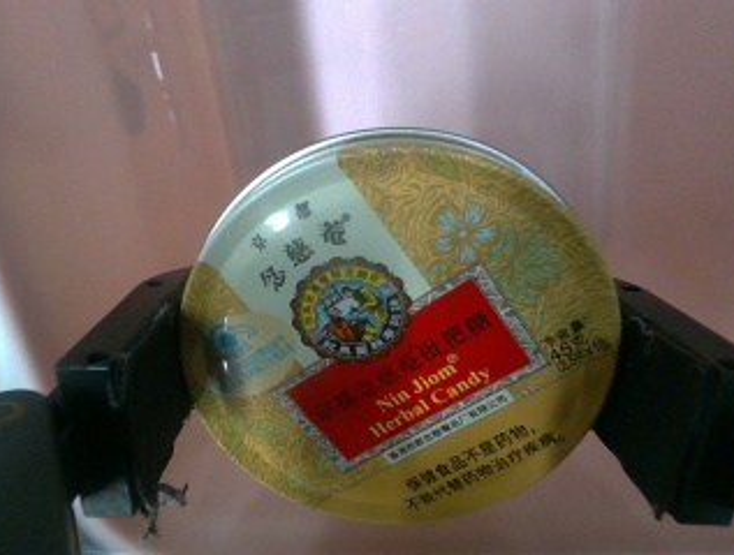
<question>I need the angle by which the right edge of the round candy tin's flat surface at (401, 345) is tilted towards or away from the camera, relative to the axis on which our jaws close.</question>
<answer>4° towards</answer>
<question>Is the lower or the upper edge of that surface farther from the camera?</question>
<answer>lower</answer>
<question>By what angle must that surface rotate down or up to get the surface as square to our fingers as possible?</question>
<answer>turn it 2° up</answer>
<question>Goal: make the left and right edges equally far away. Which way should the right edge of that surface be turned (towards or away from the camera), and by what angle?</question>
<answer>turn it 4° towards the camera</answer>
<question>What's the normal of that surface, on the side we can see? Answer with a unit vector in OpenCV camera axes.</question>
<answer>[0.00, 0.34, -0.94]</answer>
